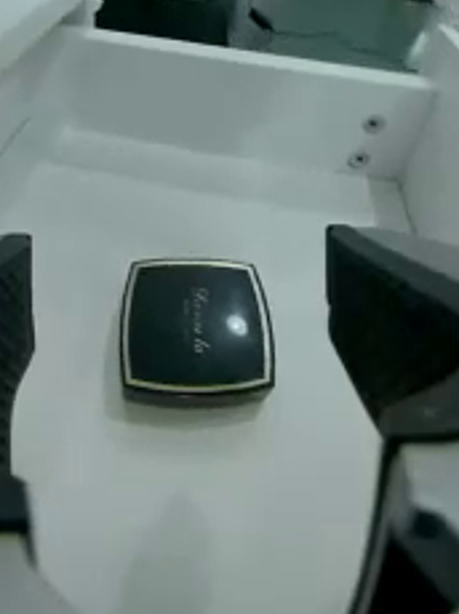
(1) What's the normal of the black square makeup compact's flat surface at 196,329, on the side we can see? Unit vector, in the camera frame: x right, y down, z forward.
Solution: (0.14, -0.44, -0.89)
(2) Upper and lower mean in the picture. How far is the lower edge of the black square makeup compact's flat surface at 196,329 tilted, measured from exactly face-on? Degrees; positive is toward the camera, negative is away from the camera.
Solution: 23
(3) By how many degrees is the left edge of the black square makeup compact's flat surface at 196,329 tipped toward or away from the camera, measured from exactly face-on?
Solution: Toward by 5 deg.
